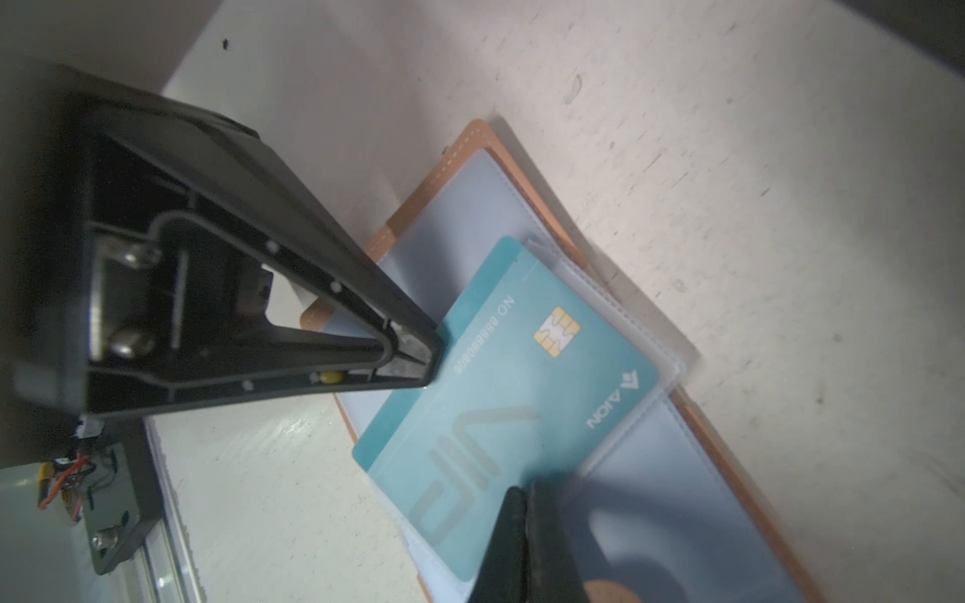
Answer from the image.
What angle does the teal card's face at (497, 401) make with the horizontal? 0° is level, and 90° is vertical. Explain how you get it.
Normal (right, down, forward): (-0.37, -0.04, -0.93)
Up: (-0.45, -0.06, -0.89)
Result: 5 degrees
